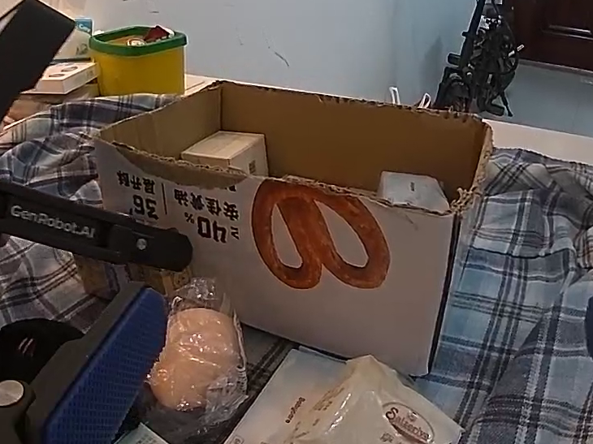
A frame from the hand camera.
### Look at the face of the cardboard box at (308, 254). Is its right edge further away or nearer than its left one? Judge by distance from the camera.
Nearer.

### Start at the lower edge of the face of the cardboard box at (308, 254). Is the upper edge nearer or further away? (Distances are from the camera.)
Nearer.

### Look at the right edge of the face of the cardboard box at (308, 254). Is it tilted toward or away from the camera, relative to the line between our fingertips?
Toward.

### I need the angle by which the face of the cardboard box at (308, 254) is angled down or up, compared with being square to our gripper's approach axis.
3 degrees down.

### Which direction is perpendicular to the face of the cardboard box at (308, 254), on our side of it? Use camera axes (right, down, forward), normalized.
(-0.49, 0.42, -0.77)

